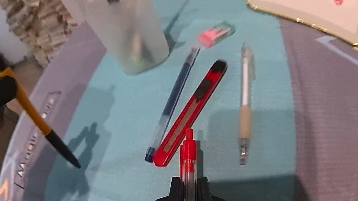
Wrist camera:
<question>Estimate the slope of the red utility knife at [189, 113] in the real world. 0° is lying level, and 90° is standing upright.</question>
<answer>1 degree.</answer>
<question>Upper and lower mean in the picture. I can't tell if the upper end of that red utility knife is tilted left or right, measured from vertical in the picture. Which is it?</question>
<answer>Right.</answer>
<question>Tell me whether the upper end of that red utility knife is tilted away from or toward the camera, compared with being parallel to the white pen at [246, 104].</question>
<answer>Toward.</answer>
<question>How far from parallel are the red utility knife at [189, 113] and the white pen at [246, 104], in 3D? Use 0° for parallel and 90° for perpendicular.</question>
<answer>21 degrees.</answer>
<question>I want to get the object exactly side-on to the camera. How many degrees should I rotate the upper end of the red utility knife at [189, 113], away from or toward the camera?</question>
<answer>Turn it 21 degrees toward the camera.</answer>
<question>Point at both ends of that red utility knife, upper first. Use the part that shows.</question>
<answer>[223, 61] and [156, 165]</answer>
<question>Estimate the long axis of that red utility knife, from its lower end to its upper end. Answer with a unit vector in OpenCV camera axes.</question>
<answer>x=0.53, y=-0.77, z=0.35</answer>
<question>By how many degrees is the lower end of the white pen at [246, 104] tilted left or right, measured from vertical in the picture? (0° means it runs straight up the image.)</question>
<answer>3 degrees left.</answer>
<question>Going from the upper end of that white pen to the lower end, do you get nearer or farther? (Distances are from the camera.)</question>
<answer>Nearer.</answer>
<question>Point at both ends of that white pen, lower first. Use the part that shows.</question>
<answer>[241, 164] and [247, 43]</answer>
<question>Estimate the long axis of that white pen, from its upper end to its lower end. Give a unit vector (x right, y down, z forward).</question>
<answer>x=-0.22, y=0.83, z=-0.52</answer>
